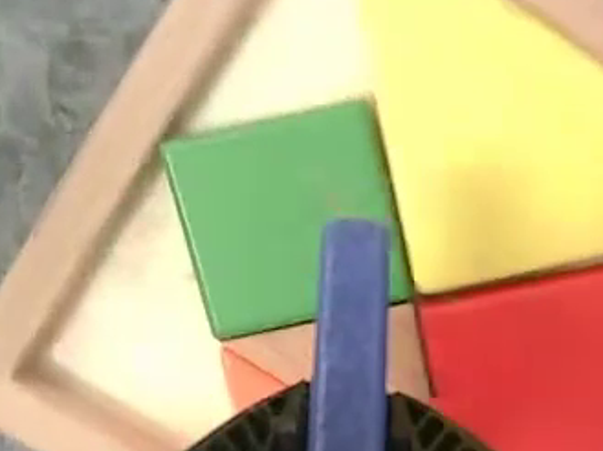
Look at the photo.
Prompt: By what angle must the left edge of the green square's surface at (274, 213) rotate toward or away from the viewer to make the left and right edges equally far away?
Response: turn it toward the viewer by 6 degrees

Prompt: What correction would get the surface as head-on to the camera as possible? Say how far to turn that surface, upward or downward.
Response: turn it upward by 5 degrees

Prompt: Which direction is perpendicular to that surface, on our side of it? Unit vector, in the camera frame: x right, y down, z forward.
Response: x=-0.07, y=0.10, z=-0.99

